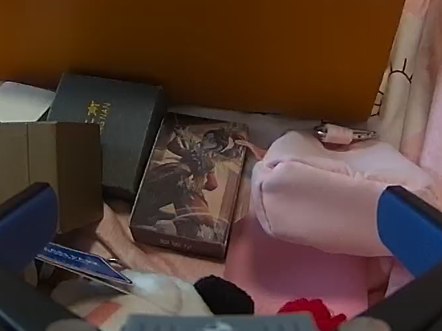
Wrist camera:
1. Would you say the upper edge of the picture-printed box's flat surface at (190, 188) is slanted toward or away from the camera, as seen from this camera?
away
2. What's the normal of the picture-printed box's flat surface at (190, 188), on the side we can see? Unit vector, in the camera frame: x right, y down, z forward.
(0.02, -0.51, -0.86)
